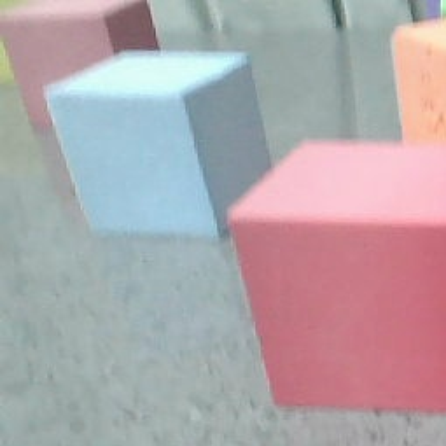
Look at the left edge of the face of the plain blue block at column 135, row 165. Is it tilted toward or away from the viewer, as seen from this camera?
away from the viewer
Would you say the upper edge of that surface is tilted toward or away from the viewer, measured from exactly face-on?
toward the viewer
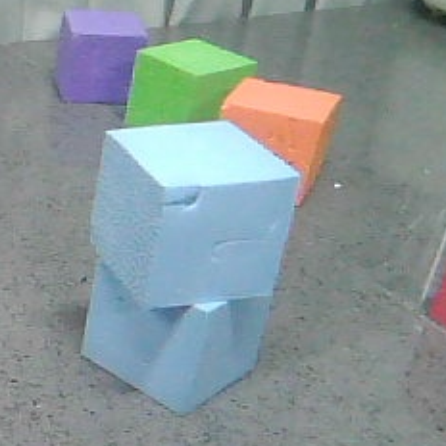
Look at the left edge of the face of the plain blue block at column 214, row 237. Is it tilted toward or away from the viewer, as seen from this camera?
toward the viewer
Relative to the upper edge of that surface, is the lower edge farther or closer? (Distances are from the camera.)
farther
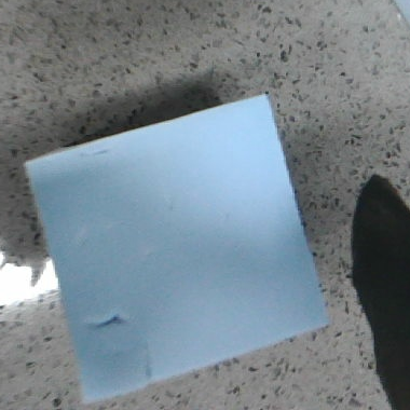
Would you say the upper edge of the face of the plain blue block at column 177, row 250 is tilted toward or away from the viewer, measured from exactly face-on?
toward the viewer
